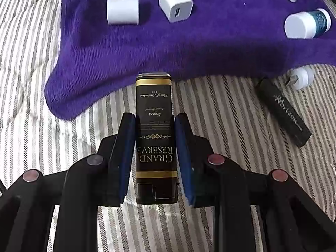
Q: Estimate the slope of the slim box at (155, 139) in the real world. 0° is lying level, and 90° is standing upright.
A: 4°
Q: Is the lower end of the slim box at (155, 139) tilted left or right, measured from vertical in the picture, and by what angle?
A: Right by 2°
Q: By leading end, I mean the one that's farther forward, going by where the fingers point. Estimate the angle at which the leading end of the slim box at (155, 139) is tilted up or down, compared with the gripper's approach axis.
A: Up by 48°
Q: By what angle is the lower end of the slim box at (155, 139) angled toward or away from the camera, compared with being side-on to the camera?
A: Toward by 7°
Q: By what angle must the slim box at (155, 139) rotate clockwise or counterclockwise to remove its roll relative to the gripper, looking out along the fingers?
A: Turn it clockwise by 3°
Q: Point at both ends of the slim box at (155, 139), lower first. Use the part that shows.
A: (158, 204) and (152, 73)
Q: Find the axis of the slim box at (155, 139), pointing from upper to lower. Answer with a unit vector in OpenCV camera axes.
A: [0.06, 0.98, -0.17]
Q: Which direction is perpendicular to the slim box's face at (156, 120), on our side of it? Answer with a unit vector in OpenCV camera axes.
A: [0.04, -0.20, -0.98]
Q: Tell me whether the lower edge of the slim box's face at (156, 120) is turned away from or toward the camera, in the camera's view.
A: Toward
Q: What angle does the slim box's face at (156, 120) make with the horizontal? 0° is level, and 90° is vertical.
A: 5°
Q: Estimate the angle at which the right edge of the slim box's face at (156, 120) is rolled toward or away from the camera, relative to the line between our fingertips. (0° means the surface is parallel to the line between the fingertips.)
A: Toward by 2°
